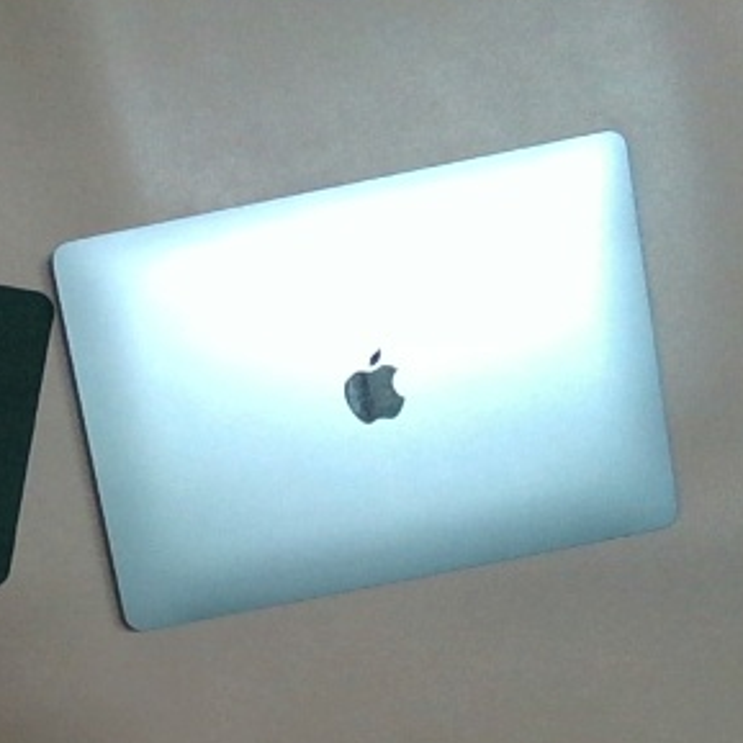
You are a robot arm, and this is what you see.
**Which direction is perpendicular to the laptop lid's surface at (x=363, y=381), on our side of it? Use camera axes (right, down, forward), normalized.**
x=0.27, y=-0.02, z=-0.96

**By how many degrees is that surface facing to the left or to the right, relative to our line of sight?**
15 deg right

